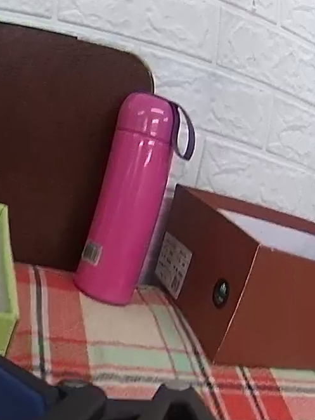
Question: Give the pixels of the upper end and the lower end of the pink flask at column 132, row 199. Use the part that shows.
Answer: column 158, row 96 and column 97, row 299

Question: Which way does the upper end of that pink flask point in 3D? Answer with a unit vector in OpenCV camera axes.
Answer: [0.33, -0.94, 0.01]

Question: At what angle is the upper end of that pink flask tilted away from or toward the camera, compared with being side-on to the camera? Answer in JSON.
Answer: {"direction": "none", "degrees": 0}

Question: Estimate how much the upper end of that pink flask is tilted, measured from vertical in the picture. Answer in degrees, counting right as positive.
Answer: 16

